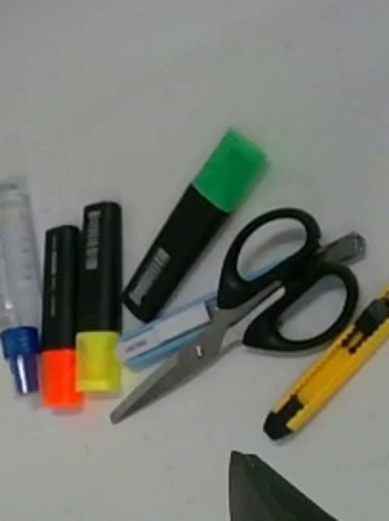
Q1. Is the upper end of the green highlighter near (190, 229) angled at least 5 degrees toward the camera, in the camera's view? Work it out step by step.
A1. Ends: upper (252, 142); lower (131, 313)
Axis, lower to upper (right, down, forward): x=0.57, y=-0.78, z=-0.28
Result: yep

